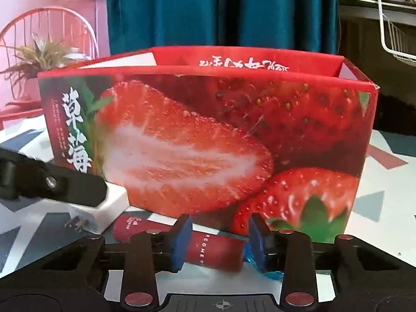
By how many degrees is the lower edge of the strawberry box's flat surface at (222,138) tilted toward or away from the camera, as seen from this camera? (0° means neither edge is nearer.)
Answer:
22 deg away.
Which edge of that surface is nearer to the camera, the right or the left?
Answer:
Right.
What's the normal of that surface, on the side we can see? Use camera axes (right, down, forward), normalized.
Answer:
(-0.39, 0.41, -0.82)
